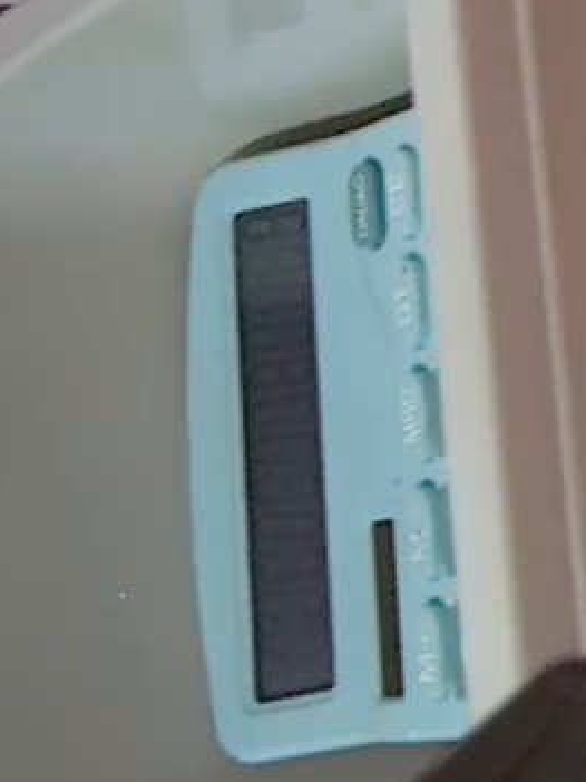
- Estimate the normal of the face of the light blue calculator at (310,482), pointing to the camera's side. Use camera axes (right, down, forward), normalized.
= x=-0.75, y=0.10, z=-0.65
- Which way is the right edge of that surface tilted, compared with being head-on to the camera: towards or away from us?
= towards
